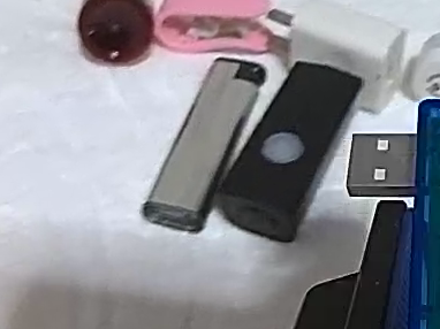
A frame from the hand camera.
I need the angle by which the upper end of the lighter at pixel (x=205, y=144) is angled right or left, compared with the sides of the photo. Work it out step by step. Ends: upper (x=246, y=57); lower (x=166, y=231)
Result: 25 degrees right
